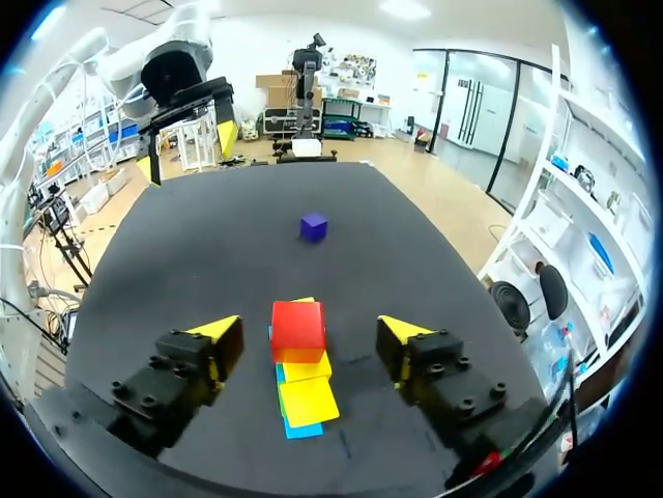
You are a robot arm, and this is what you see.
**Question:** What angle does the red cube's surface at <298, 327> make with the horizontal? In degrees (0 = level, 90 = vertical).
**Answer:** 2 degrees.

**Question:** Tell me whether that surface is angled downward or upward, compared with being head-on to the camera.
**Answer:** Up.

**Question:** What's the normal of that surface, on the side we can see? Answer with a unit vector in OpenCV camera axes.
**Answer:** (0.12, -0.71, -0.70)

